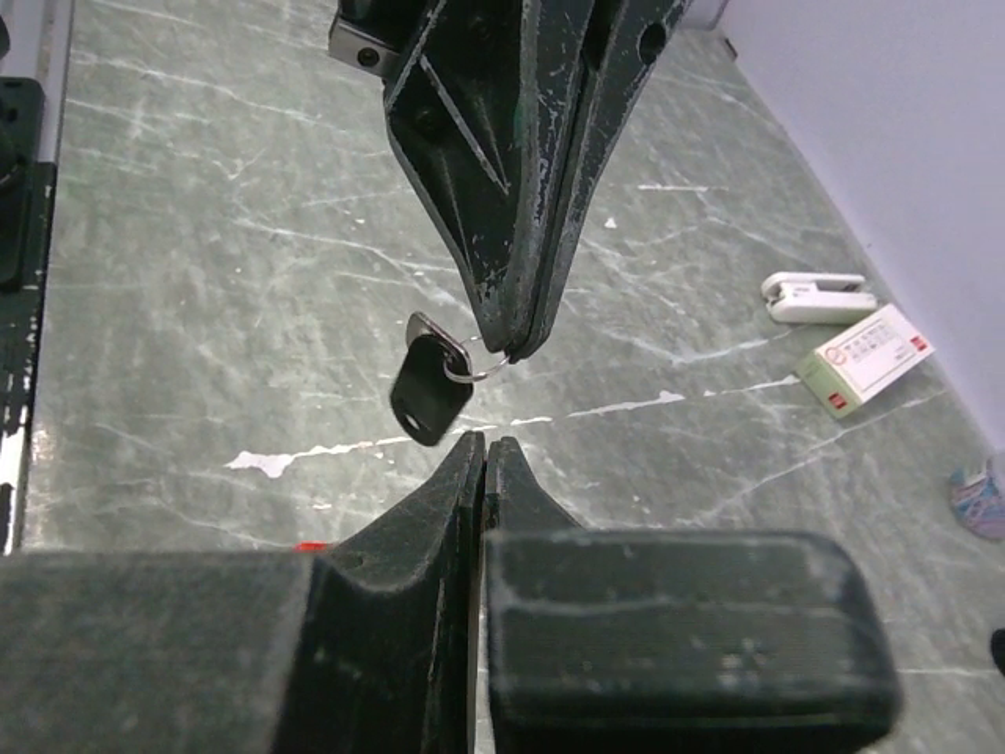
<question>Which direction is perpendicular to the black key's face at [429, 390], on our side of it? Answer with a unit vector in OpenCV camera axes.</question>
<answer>(-0.49, 0.39, -0.78)</answer>
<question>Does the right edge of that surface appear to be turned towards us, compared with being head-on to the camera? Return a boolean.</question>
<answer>True</answer>
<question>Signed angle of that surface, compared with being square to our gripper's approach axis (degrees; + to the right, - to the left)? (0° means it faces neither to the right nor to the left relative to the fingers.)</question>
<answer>-31</answer>
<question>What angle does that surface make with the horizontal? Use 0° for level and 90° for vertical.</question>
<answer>69°.</answer>
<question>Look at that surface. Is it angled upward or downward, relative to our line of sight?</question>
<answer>Down.</answer>
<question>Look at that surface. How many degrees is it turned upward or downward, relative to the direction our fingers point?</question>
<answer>25° up.</answer>
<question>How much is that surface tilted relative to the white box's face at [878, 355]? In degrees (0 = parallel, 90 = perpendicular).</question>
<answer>67°.</answer>
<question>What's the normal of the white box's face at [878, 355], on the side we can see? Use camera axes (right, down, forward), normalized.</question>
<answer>(0.18, -0.48, -0.86)</answer>
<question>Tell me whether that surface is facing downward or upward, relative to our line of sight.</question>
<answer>Up.</answer>
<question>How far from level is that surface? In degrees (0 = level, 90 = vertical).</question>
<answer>3°.</answer>
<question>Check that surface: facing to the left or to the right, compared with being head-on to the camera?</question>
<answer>Right.</answer>
